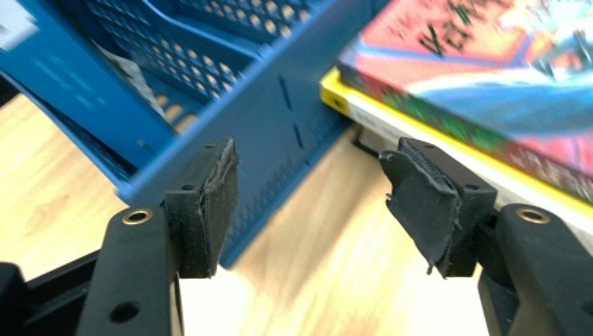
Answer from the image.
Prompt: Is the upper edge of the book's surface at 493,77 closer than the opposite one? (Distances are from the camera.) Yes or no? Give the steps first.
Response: Normal (right, down, forward): (-0.19, -0.49, -0.85)
Result: No

